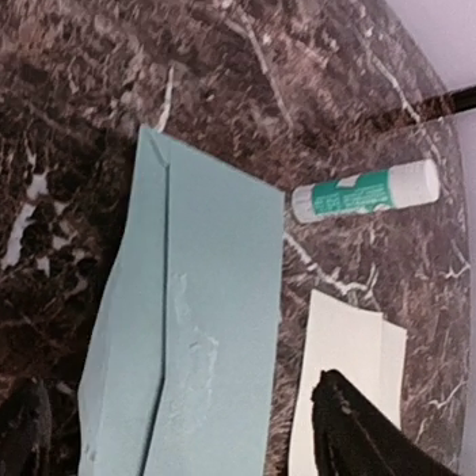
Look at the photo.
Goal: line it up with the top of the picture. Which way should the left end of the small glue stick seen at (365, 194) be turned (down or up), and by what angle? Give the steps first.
Ends: left (291, 205); right (439, 181)
Result: Turn it up by 10°
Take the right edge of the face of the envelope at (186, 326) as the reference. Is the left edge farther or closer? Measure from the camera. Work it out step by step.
Normal (right, down, forward): x=0.75, y=-0.09, z=-0.65
Result: Closer
